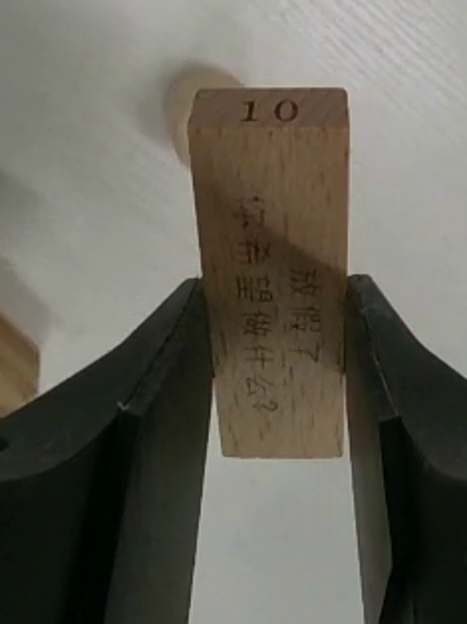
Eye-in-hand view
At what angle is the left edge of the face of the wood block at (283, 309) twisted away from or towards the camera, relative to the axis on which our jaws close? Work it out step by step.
Normal (right, down, forward): x=-0.06, y=0.62, z=-0.78
Line between the fingertips: x=0.99, y=0.00, z=-0.10
Result: towards by 1 degree
